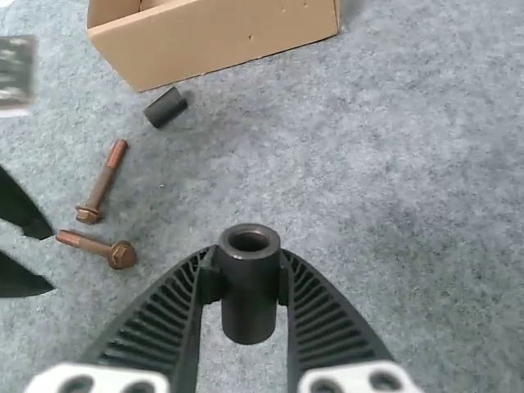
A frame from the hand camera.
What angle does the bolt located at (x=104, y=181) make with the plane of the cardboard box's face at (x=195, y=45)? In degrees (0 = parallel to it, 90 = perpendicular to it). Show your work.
Ends: lower (x=84, y=223); upper (x=124, y=140)
Axis, upper to lower (right, down, forward): x=-0.21, y=0.87, z=-0.45
Other normal: x=0.08, y=0.91, z=-0.41
Result: 73°.
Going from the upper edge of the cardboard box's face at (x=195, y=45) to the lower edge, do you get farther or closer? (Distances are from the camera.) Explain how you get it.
Normal (right, down, forward): x=0.08, y=0.91, z=-0.41
Result: Farther.
